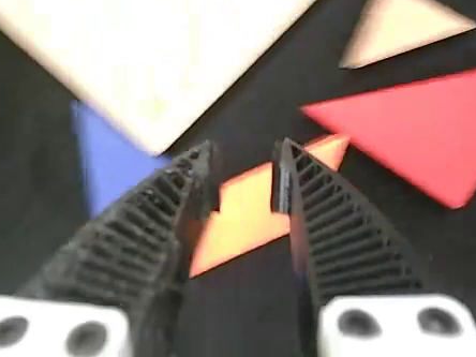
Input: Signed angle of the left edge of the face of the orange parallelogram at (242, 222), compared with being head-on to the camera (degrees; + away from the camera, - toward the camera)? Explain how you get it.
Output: Normal (right, down, forward): (0.15, 0.22, -0.97)
Result: -9
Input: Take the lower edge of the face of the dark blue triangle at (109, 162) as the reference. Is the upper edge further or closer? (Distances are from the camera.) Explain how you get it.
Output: Normal (right, down, forward): (0.11, 0.19, -0.98)
Result: closer
